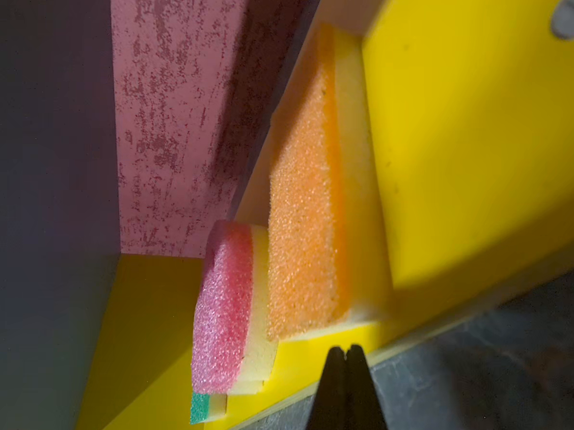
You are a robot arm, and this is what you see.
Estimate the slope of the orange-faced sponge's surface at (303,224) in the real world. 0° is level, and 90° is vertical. 2 degrees
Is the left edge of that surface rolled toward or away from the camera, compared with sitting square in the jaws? away from the camera
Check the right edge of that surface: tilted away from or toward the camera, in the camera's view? toward the camera
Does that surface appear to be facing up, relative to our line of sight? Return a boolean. true
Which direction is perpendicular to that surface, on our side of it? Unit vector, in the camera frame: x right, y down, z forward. [-0.94, -0.12, -0.33]
